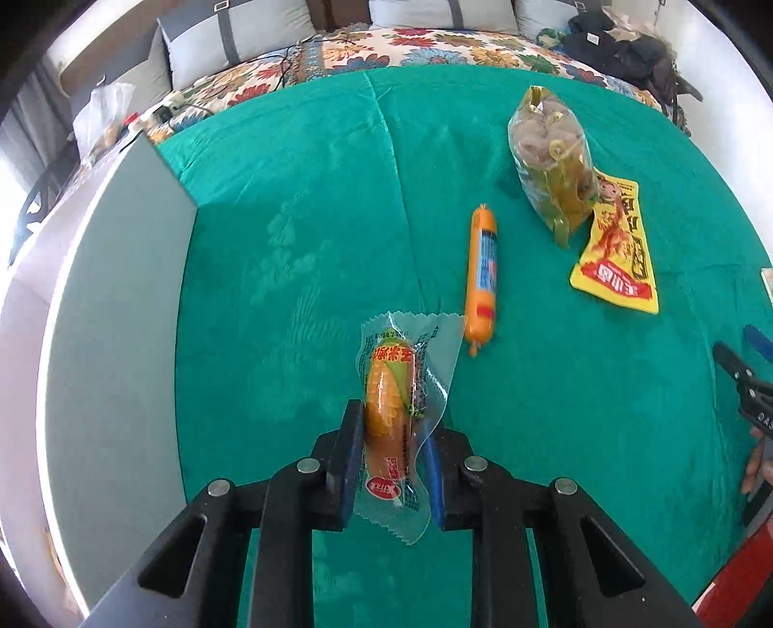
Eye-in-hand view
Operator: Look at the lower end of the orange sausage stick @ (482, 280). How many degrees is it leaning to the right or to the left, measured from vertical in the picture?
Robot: To the left by 2 deg.
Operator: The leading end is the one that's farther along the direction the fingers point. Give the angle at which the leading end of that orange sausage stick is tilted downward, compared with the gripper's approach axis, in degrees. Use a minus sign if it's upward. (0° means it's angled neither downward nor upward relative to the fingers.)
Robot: -56
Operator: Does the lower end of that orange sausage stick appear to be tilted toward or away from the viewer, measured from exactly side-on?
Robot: Toward the viewer.
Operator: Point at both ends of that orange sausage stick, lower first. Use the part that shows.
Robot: (478, 355) and (482, 204)
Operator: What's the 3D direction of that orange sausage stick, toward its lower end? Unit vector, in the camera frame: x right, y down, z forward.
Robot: [-0.17, 0.91, -0.37]
